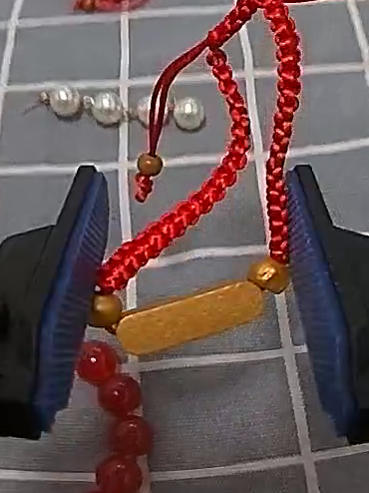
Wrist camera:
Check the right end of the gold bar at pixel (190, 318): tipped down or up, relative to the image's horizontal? up
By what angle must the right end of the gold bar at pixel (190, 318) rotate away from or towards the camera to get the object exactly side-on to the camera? turn it 4 degrees towards the camera
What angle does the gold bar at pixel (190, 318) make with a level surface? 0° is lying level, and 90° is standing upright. 0 degrees
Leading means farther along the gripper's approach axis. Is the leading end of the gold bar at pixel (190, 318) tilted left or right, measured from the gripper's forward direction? right
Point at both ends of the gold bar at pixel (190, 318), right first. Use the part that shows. (263, 293) and (117, 340)
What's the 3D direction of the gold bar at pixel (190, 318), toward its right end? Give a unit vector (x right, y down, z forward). x=0.95, y=-0.31, z=0.09
